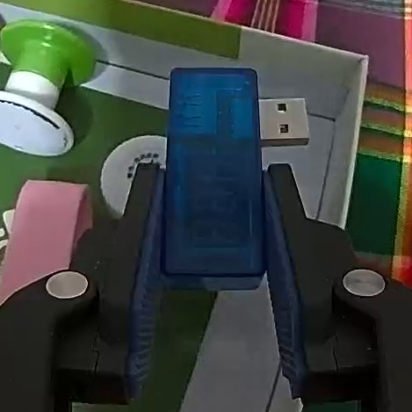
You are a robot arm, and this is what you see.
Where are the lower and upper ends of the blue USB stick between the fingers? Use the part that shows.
(210, 289) and (211, 68)
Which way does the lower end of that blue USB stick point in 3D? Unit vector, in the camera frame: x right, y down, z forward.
[-0.01, 0.94, -0.35]
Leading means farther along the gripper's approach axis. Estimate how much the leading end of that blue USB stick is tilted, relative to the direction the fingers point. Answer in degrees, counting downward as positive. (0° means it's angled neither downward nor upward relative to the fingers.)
-38
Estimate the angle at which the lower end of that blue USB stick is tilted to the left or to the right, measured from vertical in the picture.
0 degrees
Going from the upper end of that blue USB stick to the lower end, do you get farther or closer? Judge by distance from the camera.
Closer
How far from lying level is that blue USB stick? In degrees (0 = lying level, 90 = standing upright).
2 degrees
